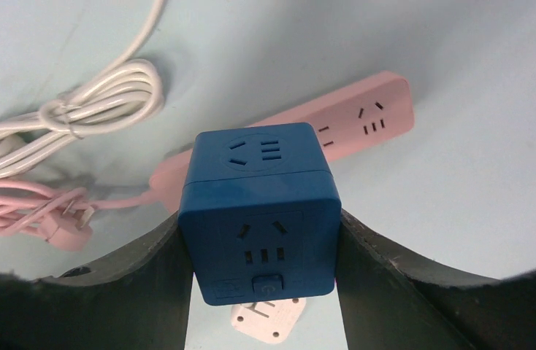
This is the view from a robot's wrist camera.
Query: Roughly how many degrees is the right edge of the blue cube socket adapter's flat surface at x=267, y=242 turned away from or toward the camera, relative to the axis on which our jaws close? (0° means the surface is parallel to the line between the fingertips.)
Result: 3° away.
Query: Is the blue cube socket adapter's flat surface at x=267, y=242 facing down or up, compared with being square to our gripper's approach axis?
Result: Up.
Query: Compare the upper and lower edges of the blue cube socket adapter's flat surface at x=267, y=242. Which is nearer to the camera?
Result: Upper.
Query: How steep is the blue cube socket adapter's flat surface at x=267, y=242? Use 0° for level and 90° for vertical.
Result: 21°.
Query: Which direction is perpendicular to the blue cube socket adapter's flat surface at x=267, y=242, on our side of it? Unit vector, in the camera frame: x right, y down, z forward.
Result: [0.06, 0.54, -0.84]
